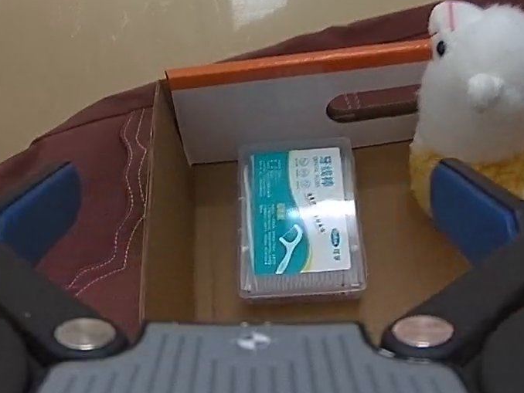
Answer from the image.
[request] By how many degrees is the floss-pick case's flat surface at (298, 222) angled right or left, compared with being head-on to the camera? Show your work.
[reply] Normal (right, down, forward): [-0.09, -0.45, -0.89]
Result: 3° left
